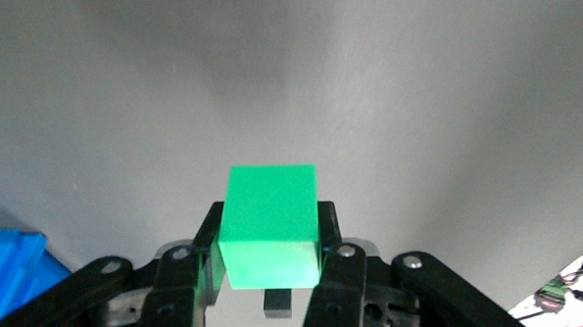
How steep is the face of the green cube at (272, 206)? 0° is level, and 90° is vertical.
85°
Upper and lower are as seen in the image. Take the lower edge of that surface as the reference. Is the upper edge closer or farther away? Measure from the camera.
Farther away
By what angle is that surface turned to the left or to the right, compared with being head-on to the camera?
5° left
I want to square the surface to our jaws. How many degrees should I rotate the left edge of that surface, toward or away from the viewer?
0°
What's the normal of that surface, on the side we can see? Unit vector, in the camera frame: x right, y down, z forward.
[-0.03, -0.66, -0.75]
